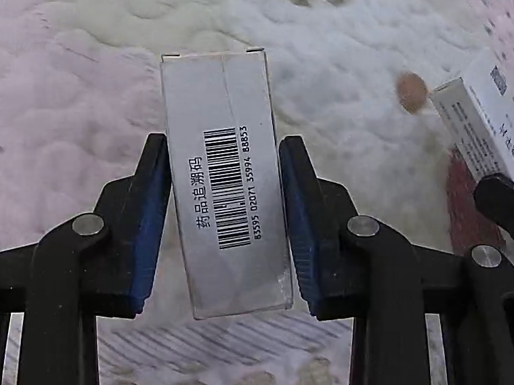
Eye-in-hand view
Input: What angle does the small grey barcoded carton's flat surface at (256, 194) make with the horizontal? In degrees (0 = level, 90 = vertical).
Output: 15°
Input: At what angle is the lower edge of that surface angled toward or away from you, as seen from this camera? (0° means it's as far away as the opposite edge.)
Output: 8° away
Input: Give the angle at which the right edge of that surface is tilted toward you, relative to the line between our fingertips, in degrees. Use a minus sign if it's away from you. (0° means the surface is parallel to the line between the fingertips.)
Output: -3
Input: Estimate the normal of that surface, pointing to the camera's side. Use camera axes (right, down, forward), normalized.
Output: (0.15, 0.12, -0.98)
